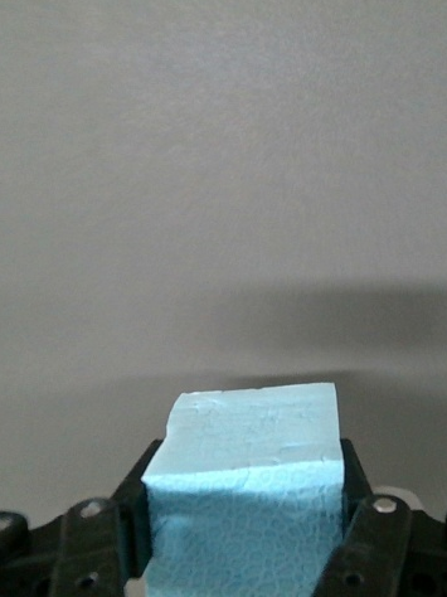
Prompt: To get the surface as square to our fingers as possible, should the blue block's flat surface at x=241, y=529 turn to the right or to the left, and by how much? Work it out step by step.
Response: Normal (right, down, forward): (-0.13, 0.18, -0.97)
Fingers: (0.12, -0.08, 0.99)
Result: Turn it 1° to the right.

